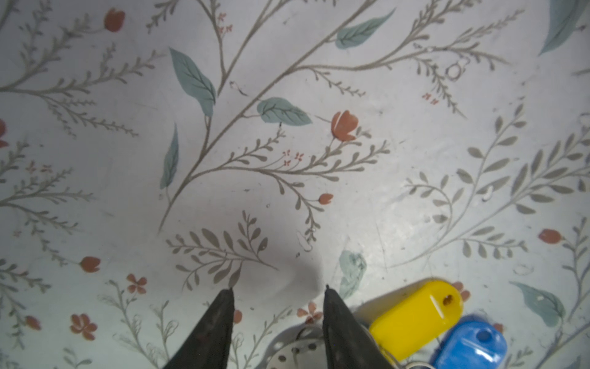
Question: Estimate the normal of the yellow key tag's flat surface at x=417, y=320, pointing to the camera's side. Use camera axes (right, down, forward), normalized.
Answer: [0.07, 0.09, -0.99]

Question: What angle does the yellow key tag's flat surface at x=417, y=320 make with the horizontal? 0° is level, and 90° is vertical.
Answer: 8 deg

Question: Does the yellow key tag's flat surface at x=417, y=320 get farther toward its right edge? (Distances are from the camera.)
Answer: yes

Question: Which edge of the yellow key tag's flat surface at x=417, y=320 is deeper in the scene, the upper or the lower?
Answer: the lower edge

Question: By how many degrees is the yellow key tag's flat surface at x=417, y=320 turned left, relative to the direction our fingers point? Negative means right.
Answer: 1

